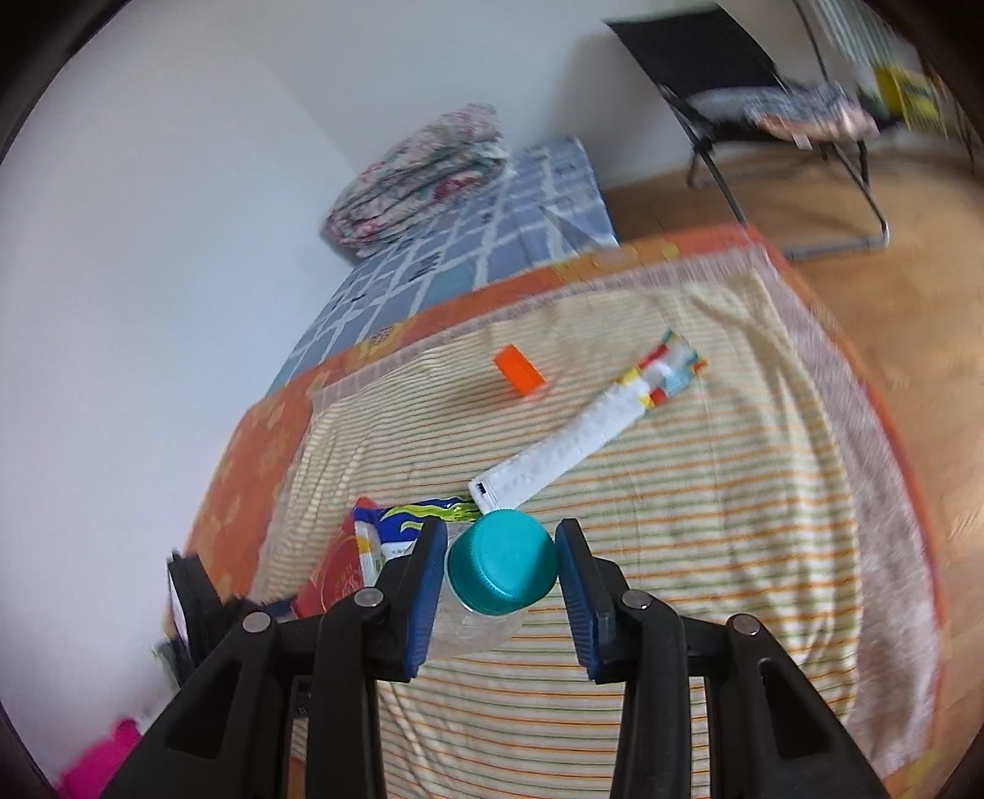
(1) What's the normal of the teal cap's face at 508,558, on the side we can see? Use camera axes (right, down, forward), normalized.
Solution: x=0.25, y=-0.66, z=-0.70
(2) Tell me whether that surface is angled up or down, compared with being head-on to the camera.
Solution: up
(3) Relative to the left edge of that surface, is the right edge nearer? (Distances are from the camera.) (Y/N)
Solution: N
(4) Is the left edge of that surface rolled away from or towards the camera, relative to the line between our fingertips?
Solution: towards the camera
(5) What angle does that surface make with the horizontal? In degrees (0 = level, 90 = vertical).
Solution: 42 deg
